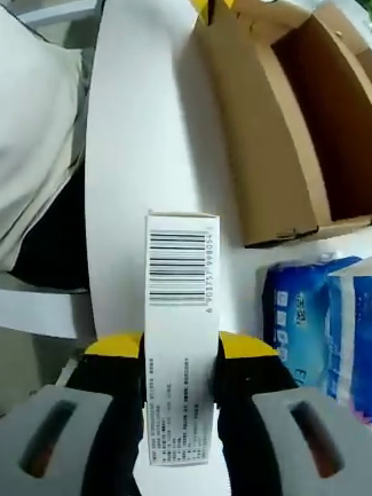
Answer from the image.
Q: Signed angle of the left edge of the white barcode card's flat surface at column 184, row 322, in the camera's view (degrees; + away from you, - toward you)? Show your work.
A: Normal (right, down, forward): (0.14, -0.14, -0.98)
Result: -8
